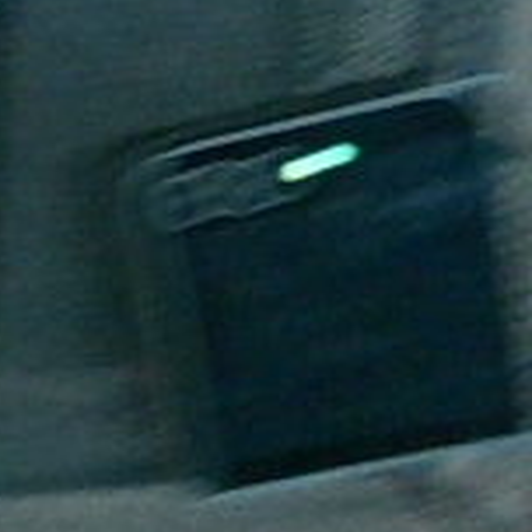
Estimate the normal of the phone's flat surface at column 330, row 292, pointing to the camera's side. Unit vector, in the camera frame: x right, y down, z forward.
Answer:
(0.43, 0.29, -0.86)
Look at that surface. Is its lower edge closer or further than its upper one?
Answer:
Further.
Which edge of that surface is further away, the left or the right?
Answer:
Right.
